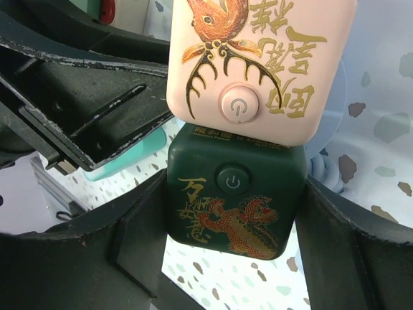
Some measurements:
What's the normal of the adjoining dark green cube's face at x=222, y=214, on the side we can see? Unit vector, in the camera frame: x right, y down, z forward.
x=-0.20, y=0.43, z=-0.88
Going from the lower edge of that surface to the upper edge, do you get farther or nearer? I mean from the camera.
Nearer.
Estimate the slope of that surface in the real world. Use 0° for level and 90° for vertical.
31°.
